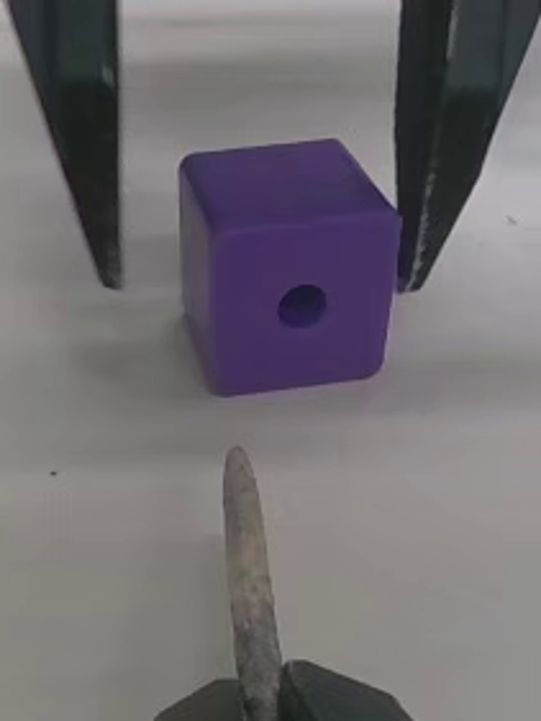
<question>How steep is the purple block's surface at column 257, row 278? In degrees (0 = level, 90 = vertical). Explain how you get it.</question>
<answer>Normal (right, down, forward): (0.23, 0.48, -0.85)
Up: (0.02, -0.83, -0.55)
Result: 86 deg</answer>
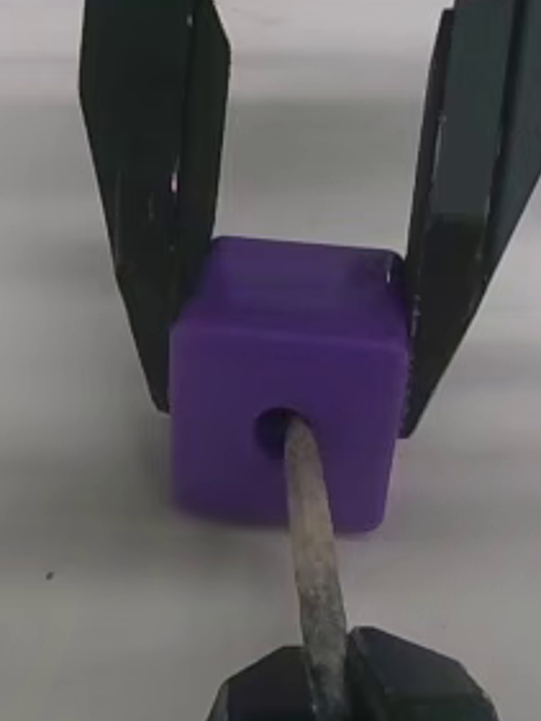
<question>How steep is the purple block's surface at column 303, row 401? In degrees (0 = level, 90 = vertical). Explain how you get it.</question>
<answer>Normal (right, down, forward): (-0.11, 0.43, -0.89)
Up: (0.02, -0.84, -0.55)
Result: 83 deg</answer>
